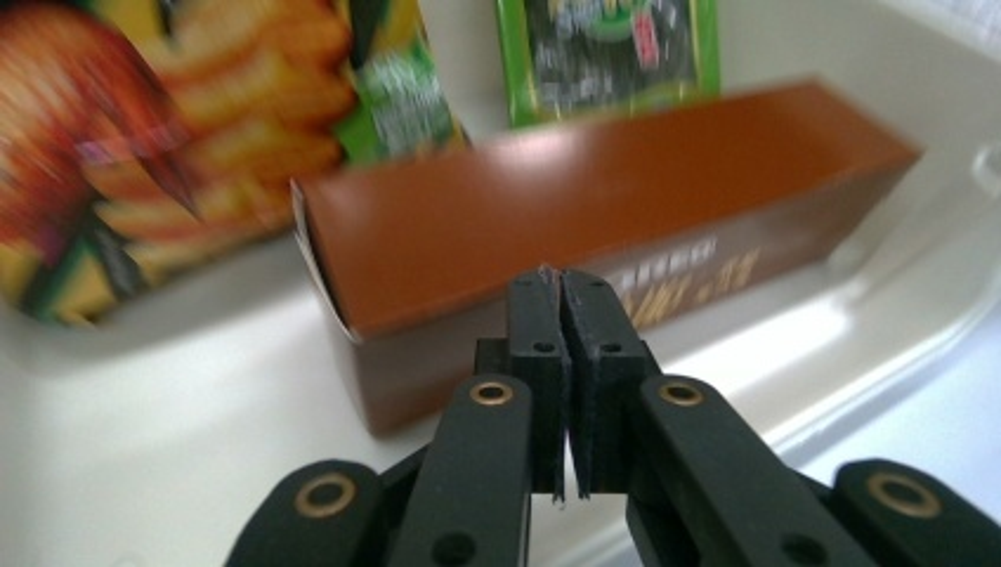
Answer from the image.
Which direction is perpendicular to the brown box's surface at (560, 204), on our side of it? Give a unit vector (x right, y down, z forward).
[0.11, -0.59, -0.80]

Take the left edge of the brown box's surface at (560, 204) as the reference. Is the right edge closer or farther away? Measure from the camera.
Farther away.

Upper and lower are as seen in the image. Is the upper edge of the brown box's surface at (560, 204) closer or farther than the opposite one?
Farther.

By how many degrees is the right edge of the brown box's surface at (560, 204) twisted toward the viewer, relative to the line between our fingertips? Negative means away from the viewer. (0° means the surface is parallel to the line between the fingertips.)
-6

